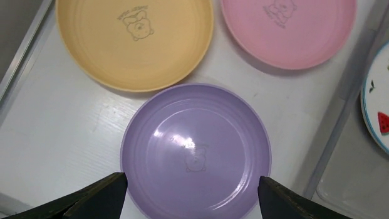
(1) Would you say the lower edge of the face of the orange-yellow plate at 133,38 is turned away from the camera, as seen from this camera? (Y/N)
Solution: N
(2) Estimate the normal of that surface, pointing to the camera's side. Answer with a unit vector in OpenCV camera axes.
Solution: [0.09, -0.19, -0.98]
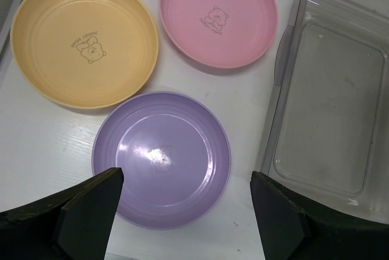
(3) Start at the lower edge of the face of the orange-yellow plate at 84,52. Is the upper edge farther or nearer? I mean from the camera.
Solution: farther
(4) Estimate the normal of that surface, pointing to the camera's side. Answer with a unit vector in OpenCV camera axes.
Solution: [0.18, -0.17, -0.97]
